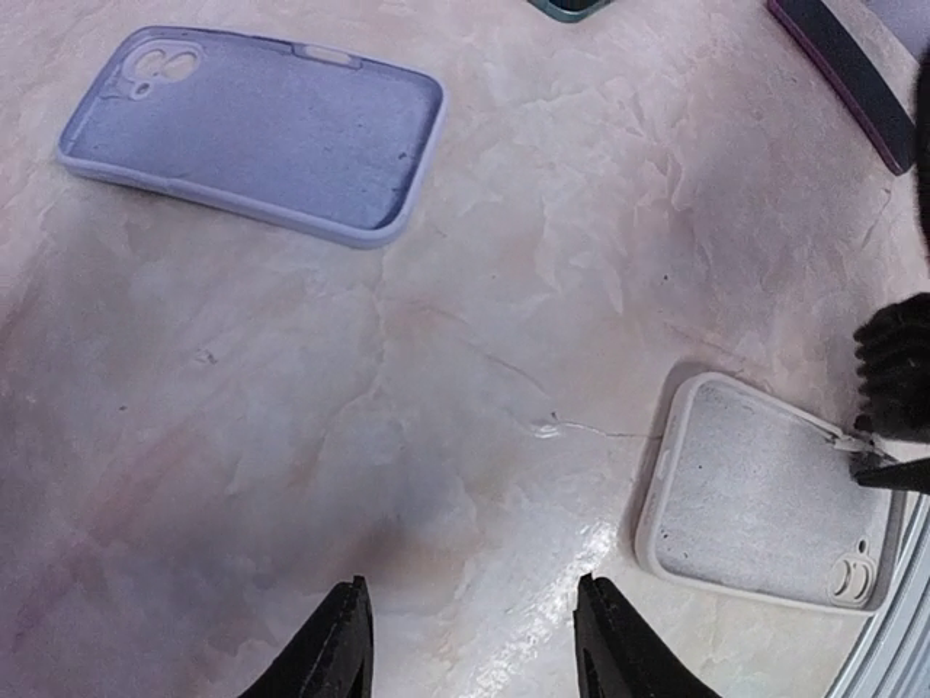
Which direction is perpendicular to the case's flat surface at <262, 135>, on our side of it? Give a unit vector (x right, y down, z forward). (0.15, -0.19, -0.97)
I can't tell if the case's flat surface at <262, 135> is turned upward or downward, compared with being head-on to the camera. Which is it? Upward
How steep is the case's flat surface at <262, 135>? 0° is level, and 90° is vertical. 0 degrees
